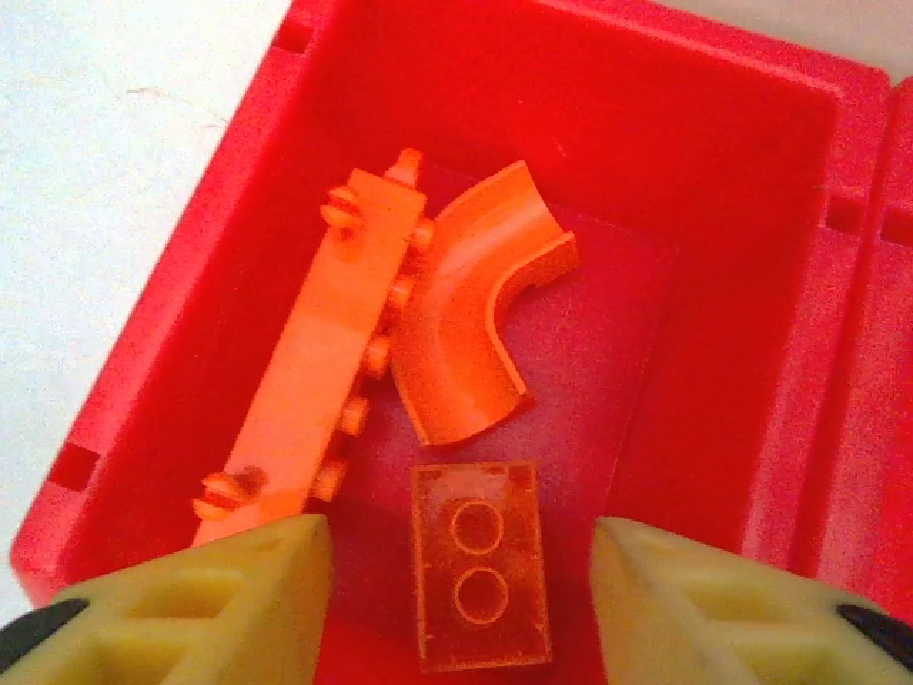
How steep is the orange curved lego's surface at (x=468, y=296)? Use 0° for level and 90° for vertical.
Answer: 6°
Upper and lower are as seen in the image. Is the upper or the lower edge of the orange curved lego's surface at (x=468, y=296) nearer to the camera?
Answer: lower
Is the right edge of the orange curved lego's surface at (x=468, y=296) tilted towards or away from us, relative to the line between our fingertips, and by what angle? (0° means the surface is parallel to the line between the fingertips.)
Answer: away by 5°
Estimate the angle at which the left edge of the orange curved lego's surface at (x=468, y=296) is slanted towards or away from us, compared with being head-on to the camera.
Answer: towards by 7°
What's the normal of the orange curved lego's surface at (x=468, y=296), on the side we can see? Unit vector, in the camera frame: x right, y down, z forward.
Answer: x=0.09, y=-0.22, z=-0.97
